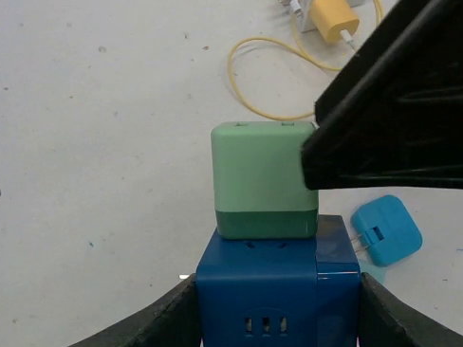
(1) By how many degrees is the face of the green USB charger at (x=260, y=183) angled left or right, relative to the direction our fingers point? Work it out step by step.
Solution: Normal (right, down, forward): [-0.13, 0.23, -0.97]
Fingers: [0.13, -0.67, 0.73]
Result: Right by 3°.
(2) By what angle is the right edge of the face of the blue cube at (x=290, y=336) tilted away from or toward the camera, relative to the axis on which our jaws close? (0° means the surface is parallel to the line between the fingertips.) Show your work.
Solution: Normal (right, down, forward): [-0.16, 0.15, -0.98]
Line between the fingertips: [0.98, 0.00, -0.17]
Result: Away from the camera by 1°.
